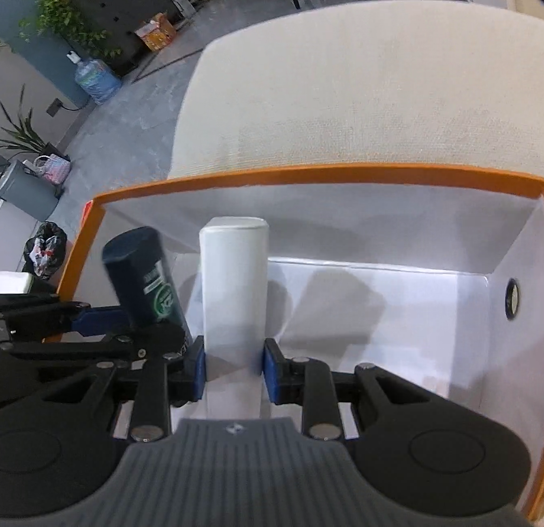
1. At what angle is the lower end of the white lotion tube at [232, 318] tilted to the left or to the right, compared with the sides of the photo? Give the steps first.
Ends: lower [232, 419]; upper [232, 217]
Result: 0°
